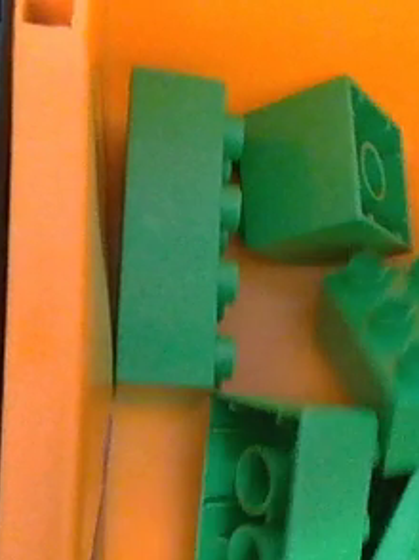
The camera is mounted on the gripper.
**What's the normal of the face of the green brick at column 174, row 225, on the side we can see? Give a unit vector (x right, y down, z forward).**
[0.16, -0.28, -0.95]

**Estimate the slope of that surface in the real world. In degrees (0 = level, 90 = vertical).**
3°

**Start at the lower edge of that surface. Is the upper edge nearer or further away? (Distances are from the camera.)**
further away

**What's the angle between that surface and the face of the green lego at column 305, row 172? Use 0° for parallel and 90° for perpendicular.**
45°

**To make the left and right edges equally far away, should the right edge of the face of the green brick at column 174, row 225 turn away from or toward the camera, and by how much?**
turn it toward the camera by 7°

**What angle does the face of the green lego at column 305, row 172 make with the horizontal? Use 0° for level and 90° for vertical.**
42°

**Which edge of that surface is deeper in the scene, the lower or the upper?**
upper

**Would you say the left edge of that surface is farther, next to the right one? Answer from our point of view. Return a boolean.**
true

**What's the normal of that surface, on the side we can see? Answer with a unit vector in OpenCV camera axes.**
[-0.57, -0.10, -0.81]

